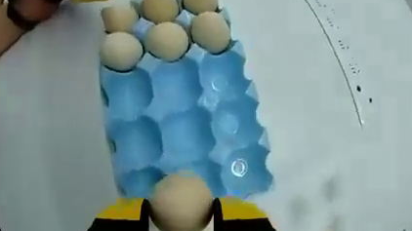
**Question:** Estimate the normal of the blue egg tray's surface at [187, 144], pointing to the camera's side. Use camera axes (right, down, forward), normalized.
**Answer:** (0.11, -0.15, -0.98)

